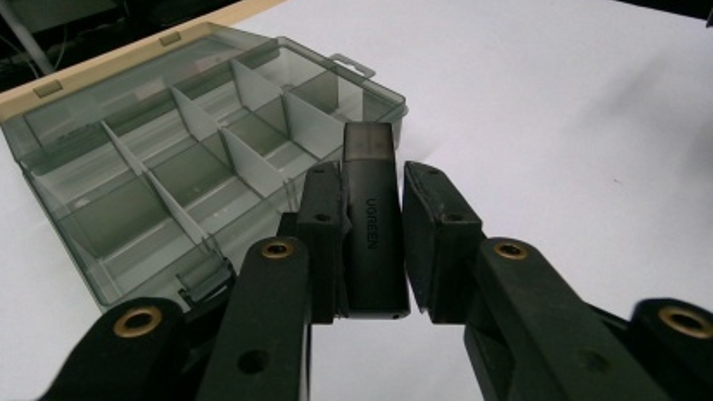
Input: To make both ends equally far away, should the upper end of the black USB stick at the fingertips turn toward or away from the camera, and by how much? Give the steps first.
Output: Ends: upper [369, 122]; lower [380, 317]
Axis, lower to upper (right, down, forward): (-0.03, -0.89, 0.46)
Result: turn it toward the camera by 26 degrees
